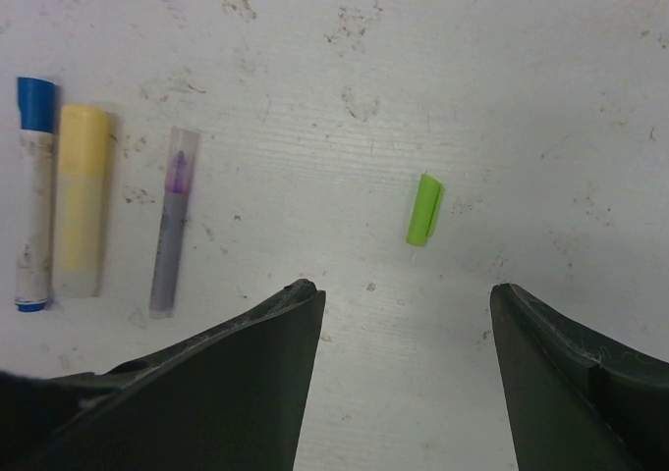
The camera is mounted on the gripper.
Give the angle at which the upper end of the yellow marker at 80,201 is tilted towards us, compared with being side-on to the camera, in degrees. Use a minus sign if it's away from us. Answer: 12
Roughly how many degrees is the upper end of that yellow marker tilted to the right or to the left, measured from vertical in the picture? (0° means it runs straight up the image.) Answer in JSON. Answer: {"direction": "right", "degrees": 3}
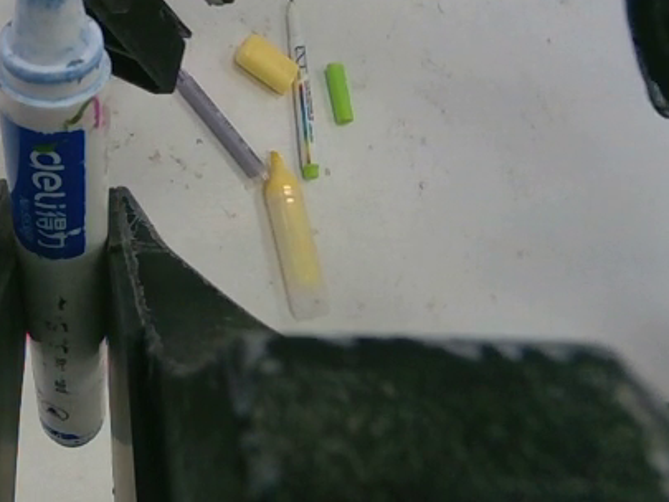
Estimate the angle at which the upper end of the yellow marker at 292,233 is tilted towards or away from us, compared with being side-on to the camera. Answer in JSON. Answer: {"direction": "away", "degrees": 5}
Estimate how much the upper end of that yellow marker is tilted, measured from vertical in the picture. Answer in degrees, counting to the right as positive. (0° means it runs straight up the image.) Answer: -12
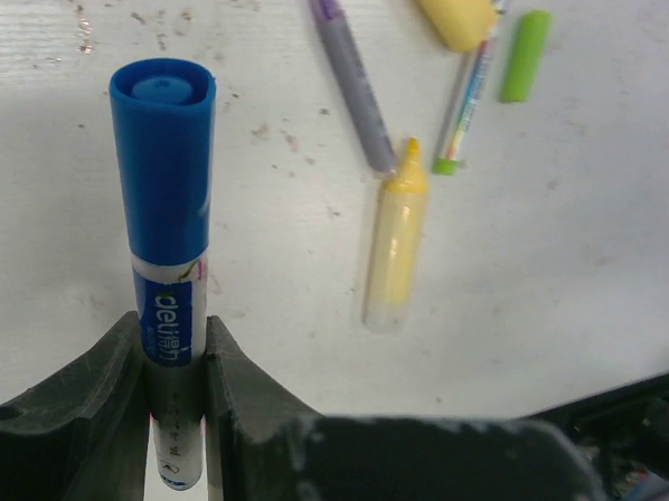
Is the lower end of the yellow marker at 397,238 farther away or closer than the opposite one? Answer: Farther away.
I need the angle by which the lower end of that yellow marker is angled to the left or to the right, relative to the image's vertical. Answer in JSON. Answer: {"direction": "left", "degrees": 10}
